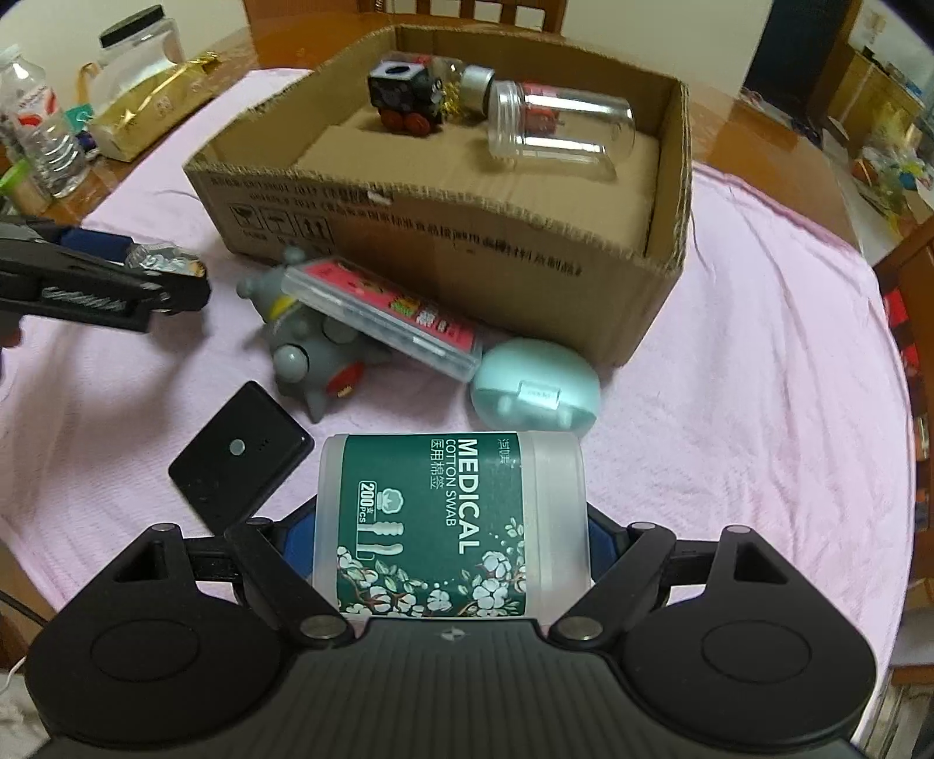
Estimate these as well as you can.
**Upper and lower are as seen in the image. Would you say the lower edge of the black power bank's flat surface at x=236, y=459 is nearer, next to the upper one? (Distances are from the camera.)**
Yes

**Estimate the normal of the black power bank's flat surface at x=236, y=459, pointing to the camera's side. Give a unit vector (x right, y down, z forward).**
[0.04, -0.44, -0.90]

